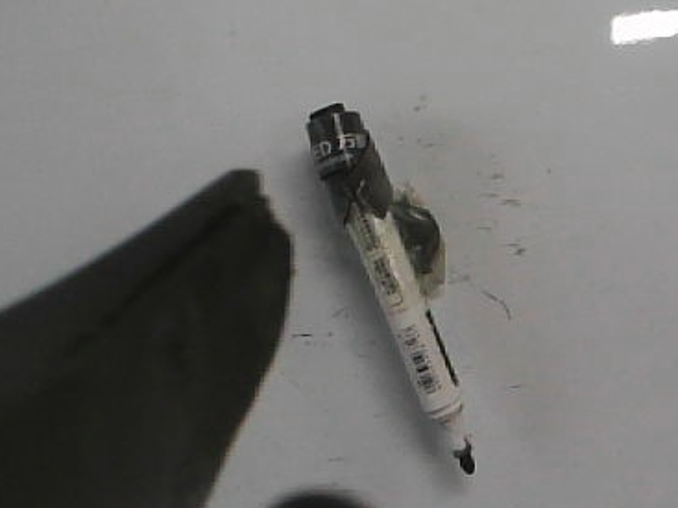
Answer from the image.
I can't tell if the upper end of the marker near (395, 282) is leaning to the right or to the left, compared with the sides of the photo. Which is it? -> left
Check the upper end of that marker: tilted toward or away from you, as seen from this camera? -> toward
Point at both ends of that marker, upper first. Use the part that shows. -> (327, 106) and (469, 474)
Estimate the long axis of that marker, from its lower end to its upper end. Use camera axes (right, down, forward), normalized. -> [-0.38, -0.92, -0.12]
